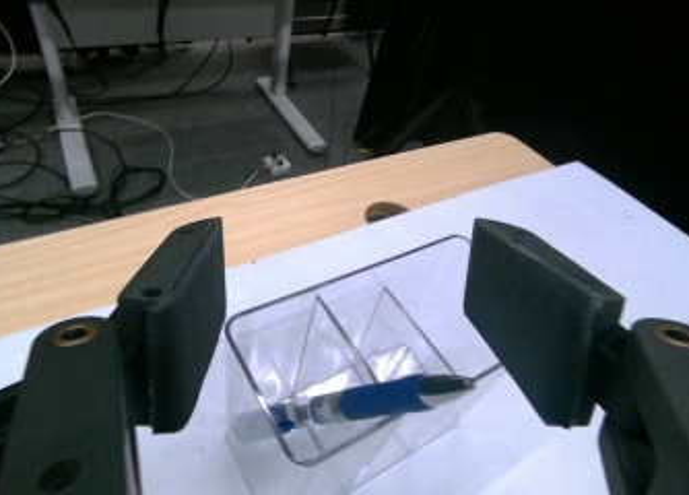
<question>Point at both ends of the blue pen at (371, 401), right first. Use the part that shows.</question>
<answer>(473, 381) and (272, 420)</answer>
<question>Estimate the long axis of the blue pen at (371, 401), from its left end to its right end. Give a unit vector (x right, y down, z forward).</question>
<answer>[0.67, -0.37, -0.65]</answer>
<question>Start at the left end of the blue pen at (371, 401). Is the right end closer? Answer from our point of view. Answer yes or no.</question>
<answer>Yes.</answer>
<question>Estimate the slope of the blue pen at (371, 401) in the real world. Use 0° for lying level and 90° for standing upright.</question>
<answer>53 degrees.</answer>
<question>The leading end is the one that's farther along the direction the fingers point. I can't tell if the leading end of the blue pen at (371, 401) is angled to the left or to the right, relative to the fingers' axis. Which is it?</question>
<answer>To the left.</answer>
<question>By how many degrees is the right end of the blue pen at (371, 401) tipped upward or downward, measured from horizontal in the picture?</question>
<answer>11 degrees upward.</answer>
